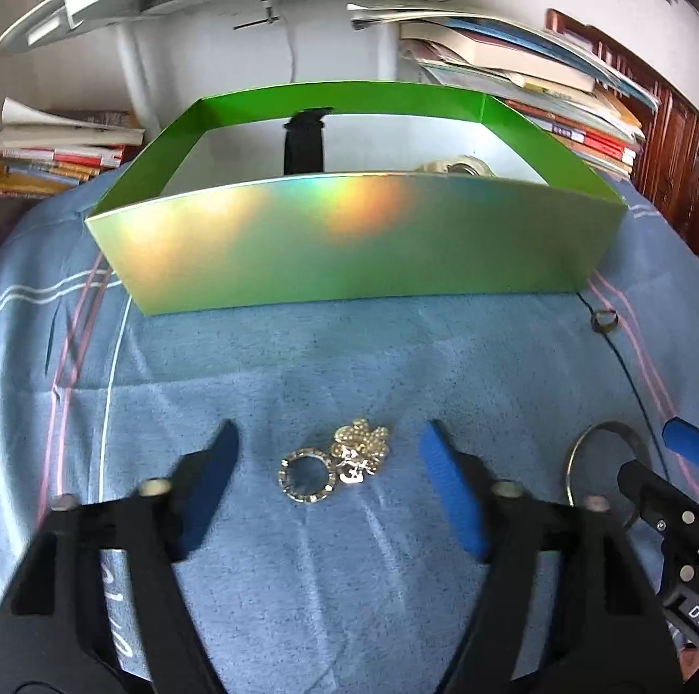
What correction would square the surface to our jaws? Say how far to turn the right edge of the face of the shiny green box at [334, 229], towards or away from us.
Turn it 3° towards us.
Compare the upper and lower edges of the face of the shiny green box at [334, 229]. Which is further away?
The lower edge.
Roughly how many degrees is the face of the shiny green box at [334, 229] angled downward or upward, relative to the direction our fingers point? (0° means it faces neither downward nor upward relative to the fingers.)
41° downward.
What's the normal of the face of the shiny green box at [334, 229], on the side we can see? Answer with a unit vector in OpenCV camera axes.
(0.08, 0.84, -0.53)
